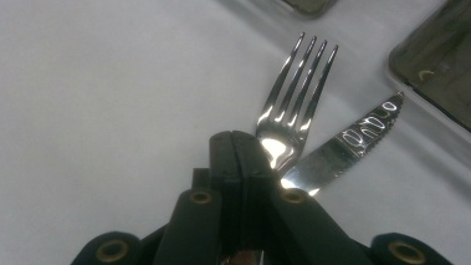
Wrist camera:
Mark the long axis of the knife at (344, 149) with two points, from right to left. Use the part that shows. (409, 99) and (287, 191)
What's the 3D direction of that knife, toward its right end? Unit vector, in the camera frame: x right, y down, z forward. x=0.80, y=-0.56, z=0.22
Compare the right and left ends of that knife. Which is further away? Right.
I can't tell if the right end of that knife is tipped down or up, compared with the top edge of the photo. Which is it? Up.
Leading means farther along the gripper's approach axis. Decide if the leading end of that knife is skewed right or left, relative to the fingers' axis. Right.
